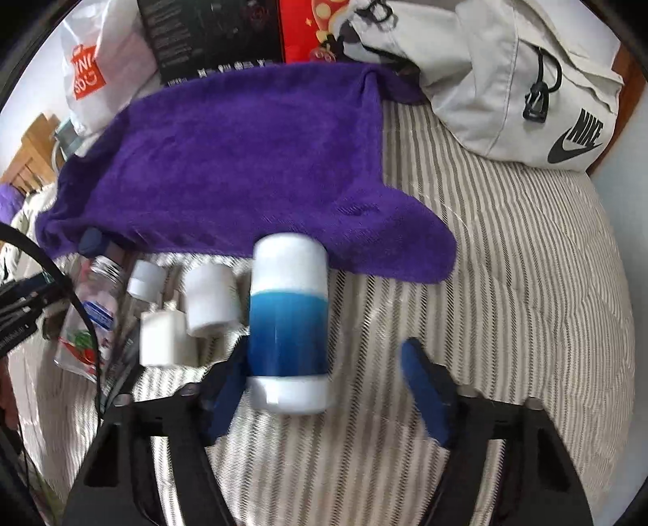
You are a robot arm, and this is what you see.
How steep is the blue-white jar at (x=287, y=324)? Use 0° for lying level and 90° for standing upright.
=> 6 degrees
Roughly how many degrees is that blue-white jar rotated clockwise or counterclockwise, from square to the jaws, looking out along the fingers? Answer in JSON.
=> {"direction": "counterclockwise", "degrees": 3}
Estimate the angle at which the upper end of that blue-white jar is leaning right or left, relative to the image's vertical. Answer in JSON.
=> {"direction": "left", "degrees": 1}
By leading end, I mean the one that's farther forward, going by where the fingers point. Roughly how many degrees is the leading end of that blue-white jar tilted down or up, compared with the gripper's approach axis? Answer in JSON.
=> {"direction": "up", "degrees": 59}
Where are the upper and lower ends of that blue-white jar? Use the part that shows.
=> (x=288, y=233) and (x=290, y=414)
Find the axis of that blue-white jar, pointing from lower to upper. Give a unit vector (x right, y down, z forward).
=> (-0.03, -0.95, 0.32)
